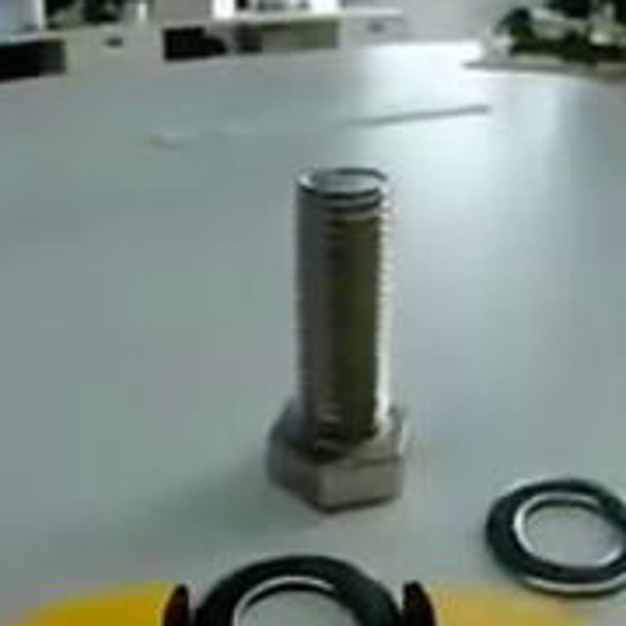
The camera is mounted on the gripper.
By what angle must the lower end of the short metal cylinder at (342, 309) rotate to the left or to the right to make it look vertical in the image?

Turn it 1 degree to the left

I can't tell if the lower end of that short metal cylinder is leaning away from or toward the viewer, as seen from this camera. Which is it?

Away from the viewer

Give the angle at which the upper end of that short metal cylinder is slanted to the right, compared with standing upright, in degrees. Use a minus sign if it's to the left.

-1

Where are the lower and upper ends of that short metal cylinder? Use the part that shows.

(343, 449) and (339, 169)

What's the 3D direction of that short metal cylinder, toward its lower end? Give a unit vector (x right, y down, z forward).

(0.03, 0.92, 0.40)

